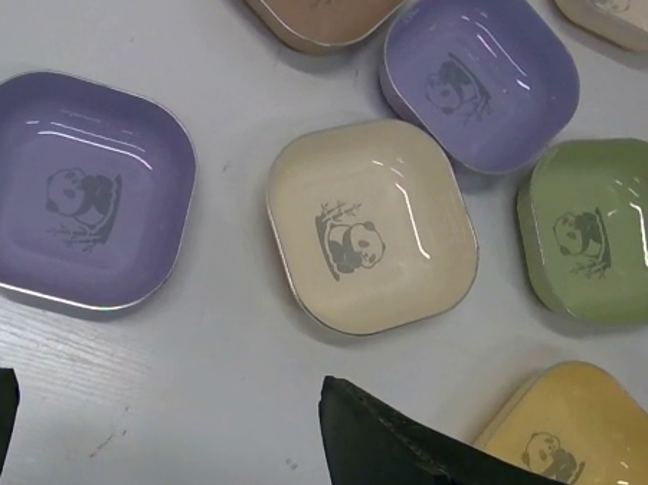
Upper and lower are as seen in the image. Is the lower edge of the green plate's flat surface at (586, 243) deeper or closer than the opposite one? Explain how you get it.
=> Normal (right, down, forward): x=0.39, y=-0.27, z=-0.88
Result: Closer.
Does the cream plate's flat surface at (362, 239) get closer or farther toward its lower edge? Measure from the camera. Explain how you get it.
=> Normal (right, down, forward): x=0.39, y=-0.26, z=-0.88
Result: Closer.
